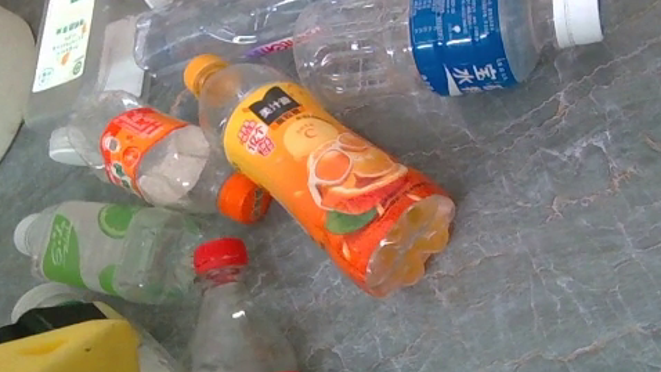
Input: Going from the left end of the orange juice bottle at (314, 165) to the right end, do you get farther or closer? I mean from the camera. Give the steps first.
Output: Ends: right (430, 266); left (194, 58)
Axis, left to right (right, down, forward): x=0.62, y=0.55, z=-0.56
Result: Closer
